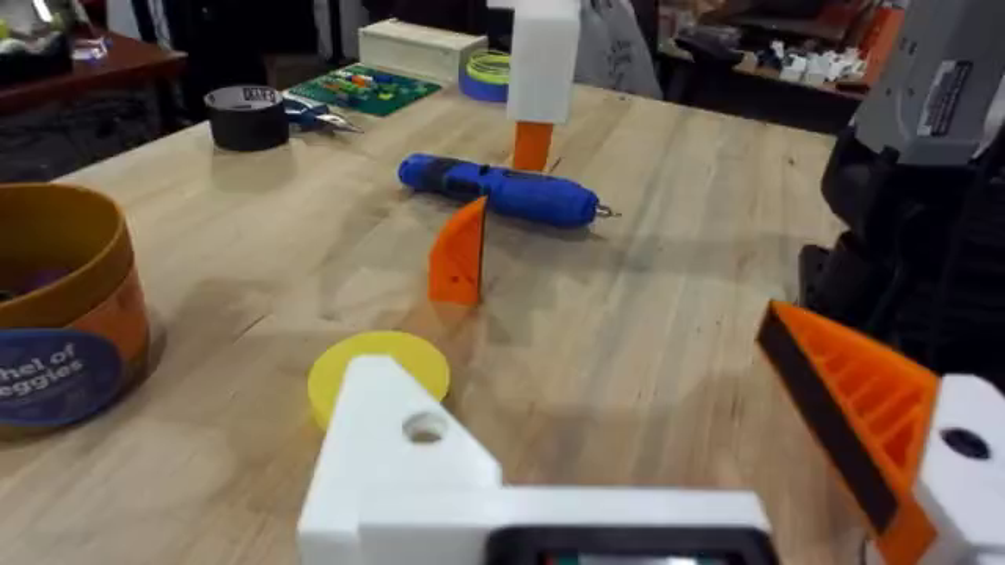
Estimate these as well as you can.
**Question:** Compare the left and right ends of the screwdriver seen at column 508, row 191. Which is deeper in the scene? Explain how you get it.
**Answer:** Ends: right column 615, row 217; left column 400, row 164
Axis, left to right (right, down, forward): x=0.93, y=0.27, z=-0.26
Result: Left.

